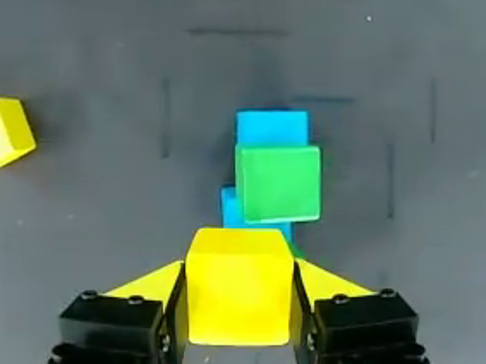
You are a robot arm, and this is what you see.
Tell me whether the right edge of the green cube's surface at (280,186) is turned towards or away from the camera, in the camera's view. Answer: away from the camera
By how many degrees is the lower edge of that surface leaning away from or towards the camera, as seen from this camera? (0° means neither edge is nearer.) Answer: away from the camera by 10 deg
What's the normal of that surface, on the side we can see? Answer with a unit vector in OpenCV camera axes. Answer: (0.11, 0.17, -0.98)
